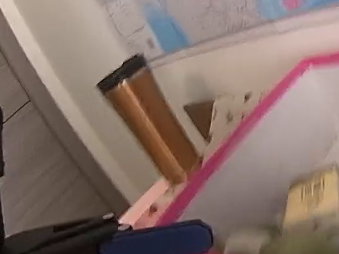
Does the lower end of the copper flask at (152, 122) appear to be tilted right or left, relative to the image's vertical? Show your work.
Ends: lower (189, 177); upper (116, 66)
Result: right
